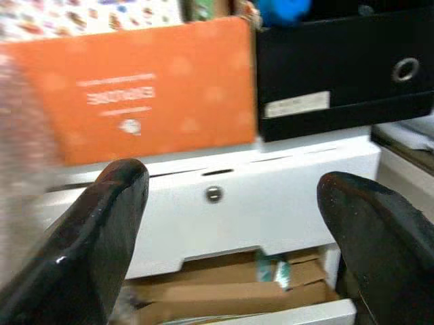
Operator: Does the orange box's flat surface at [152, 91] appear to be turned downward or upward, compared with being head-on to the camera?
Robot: Downward
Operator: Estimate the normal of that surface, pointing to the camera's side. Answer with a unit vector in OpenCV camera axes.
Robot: [0.10, 0.49, -0.86]
